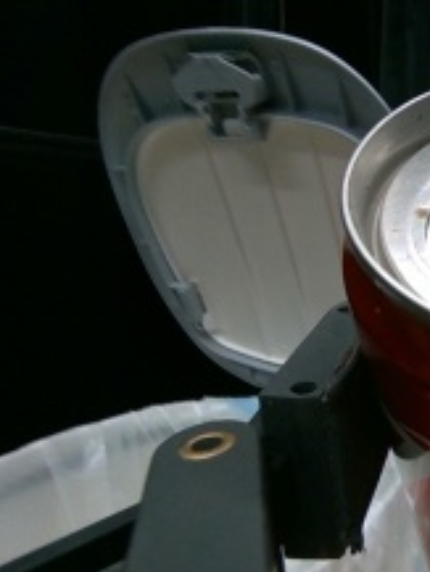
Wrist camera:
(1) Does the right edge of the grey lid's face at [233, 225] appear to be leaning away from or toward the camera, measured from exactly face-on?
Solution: toward
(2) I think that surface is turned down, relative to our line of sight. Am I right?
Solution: yep
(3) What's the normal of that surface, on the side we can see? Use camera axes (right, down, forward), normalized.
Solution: x=-0.60, y=0.48, z=-0.64
